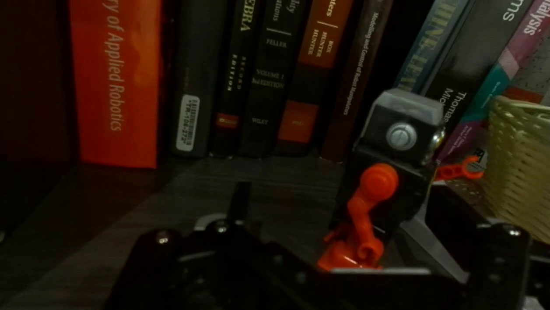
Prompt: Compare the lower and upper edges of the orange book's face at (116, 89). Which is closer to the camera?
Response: the upper edge

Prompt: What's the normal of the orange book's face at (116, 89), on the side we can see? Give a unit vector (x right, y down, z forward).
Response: [0.16, 0.43, -0.89]

